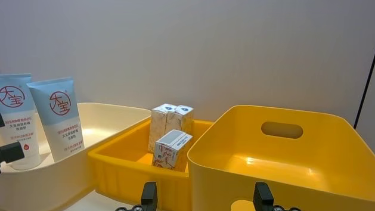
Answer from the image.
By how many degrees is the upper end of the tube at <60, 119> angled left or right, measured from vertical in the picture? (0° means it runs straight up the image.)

Left by 12 deg.

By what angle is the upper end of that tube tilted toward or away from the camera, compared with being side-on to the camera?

Toward the camera by 6 deg.

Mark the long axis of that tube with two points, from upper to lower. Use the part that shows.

<51, 78> and <69, 158>

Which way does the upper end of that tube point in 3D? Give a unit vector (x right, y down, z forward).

x=-0.08, y=-0.99, z=-0.09

